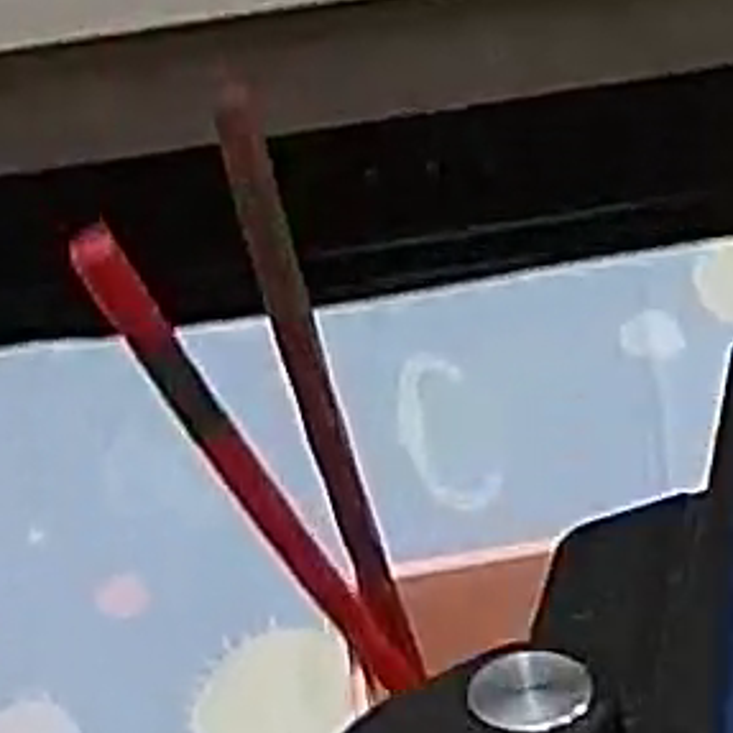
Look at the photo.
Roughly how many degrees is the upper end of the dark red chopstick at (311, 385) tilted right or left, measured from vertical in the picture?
17° left.
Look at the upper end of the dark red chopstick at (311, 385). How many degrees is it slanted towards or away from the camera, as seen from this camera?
17° towards.
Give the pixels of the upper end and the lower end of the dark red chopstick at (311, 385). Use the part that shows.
(227, 83) and (412, 682)
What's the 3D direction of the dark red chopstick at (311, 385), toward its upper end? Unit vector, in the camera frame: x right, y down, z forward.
[-0.27, -0.92, -0.27]
